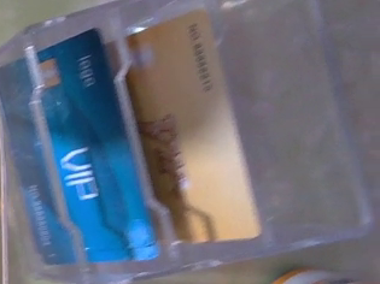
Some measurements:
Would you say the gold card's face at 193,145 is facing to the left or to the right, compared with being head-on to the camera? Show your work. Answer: Normal (right, down, forward): (-0.27, 0.12, -0.95)
Result: left
